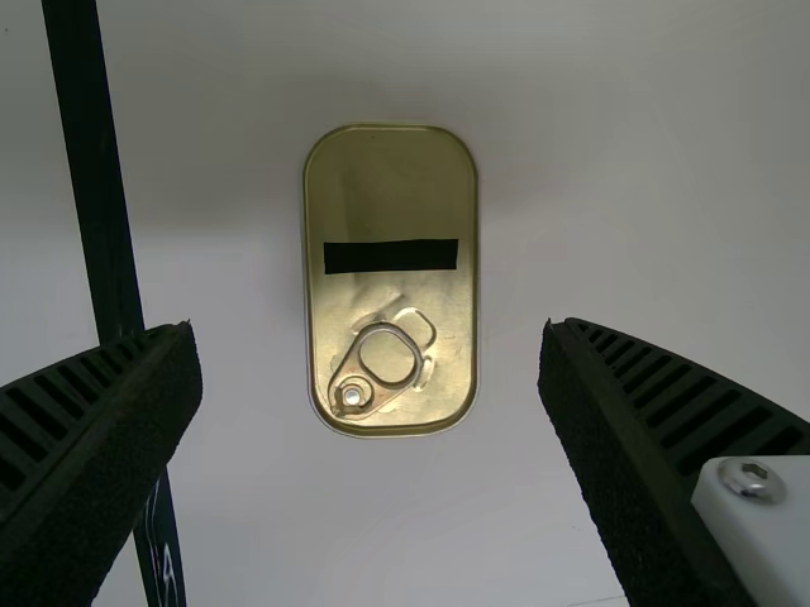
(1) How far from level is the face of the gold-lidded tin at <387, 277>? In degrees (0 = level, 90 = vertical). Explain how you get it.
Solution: Normal (right, down, forward): x=0.09, y=0.14, z=-0.99
Up: x=0.10, y=0.13, z=-0.99
Result: 1 degree
